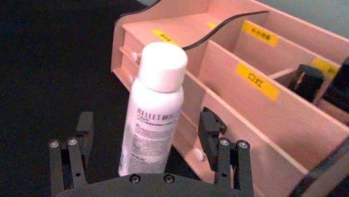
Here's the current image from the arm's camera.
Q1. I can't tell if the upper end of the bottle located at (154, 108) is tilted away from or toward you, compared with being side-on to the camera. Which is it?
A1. Toward me.

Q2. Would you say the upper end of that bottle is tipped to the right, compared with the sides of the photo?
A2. Yes.

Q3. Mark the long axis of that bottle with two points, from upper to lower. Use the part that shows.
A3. (168, 43) and (138, 181)

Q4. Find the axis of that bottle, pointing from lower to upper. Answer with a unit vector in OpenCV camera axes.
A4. x=0.21, y=-0.79, z=-0.57

